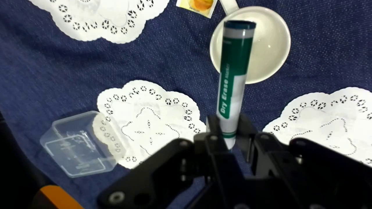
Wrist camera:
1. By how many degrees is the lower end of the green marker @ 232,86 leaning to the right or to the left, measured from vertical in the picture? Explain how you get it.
Ends: lower 225,148; upper 240,20
Result: 7° left
